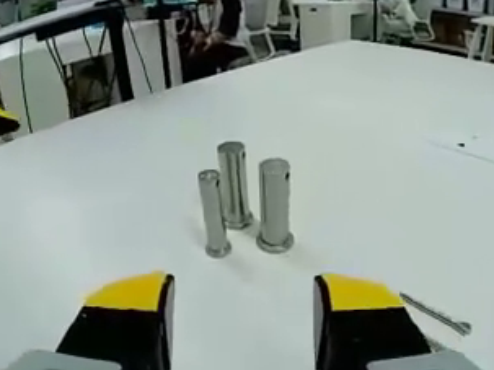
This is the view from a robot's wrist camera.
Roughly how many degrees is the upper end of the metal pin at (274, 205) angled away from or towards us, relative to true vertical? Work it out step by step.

Ends: upper (274, 158); lower (274, 251)
Axis, lower to upper (right, down, forward): [-0.05, -0.84, -0.53]
Up: [-0.04, -0.84, -0.54]
Result: 0°

